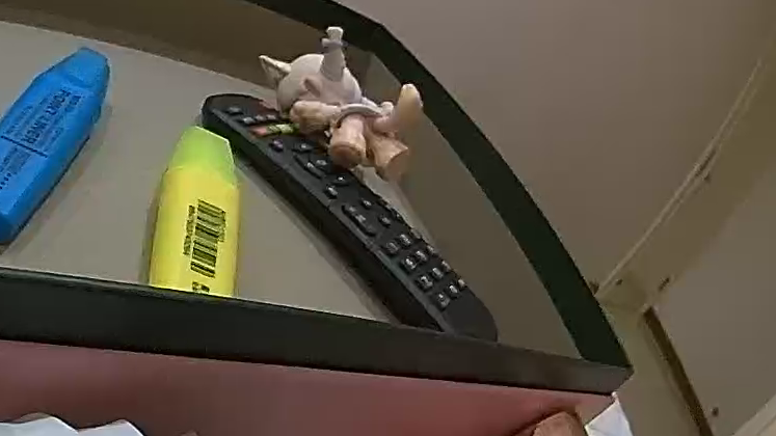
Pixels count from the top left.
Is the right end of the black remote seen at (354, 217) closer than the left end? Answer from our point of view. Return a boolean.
True

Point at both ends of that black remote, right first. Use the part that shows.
(480, 356) and (212, 92)

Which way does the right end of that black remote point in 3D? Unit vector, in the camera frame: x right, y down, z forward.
(0.73, 0.66, -0.19)

